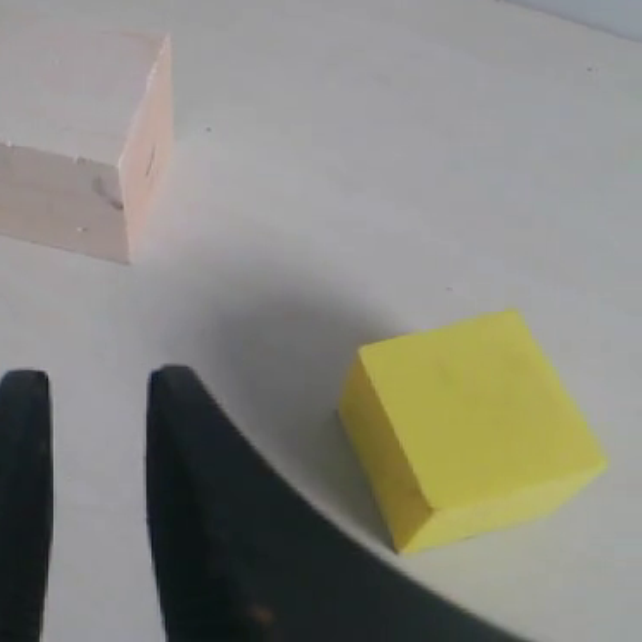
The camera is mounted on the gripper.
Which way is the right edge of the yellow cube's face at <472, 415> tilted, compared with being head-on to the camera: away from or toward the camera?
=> Away
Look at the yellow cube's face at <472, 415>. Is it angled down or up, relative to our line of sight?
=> Up
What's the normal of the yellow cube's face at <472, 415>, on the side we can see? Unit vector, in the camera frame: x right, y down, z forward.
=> [0.10, -0.44, -0.89]
